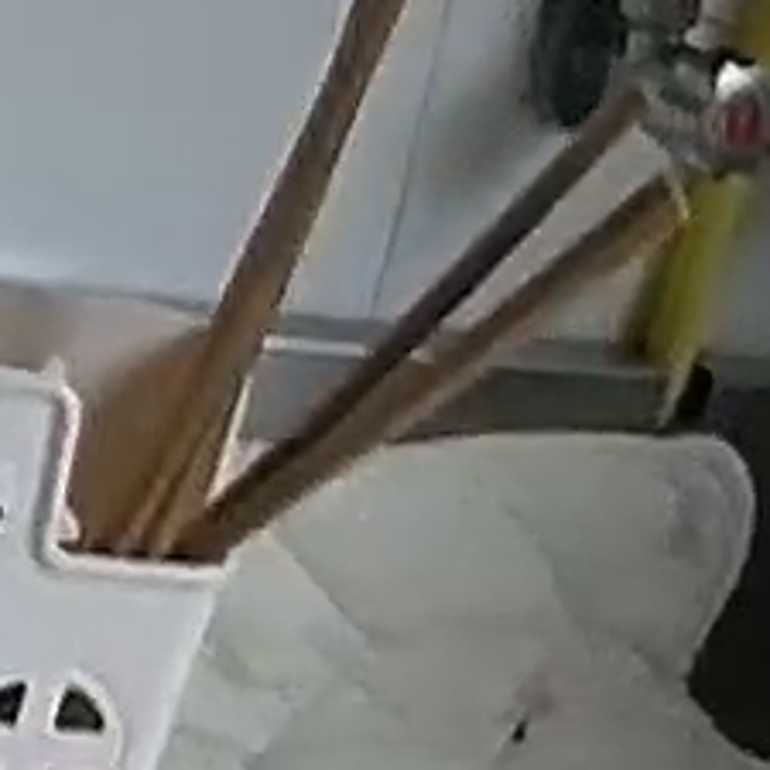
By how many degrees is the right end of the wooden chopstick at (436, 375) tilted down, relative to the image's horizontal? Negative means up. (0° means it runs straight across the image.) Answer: -35
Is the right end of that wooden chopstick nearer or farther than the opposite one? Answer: nearer
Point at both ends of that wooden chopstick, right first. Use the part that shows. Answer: (683, 194) and (181, 548)
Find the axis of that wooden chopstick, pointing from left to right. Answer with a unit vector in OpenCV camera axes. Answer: (0.79, -0.53, -0.30)
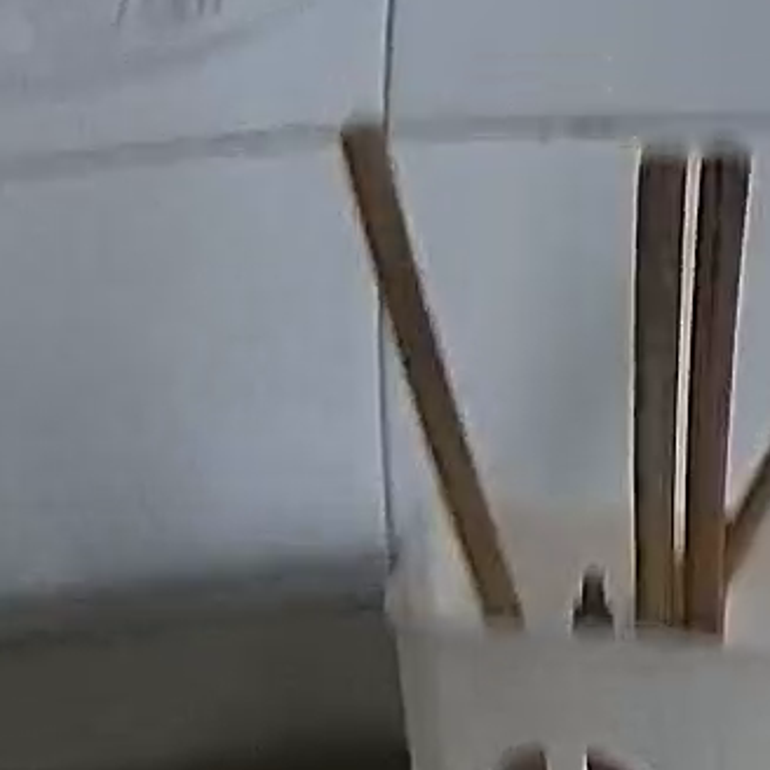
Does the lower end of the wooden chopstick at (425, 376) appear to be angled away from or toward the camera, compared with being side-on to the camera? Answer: away
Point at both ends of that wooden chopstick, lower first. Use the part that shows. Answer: (508, 627) and (356, 122)
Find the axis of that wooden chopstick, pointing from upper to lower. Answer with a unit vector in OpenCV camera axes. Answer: (0.30, 0.83, 0.47)
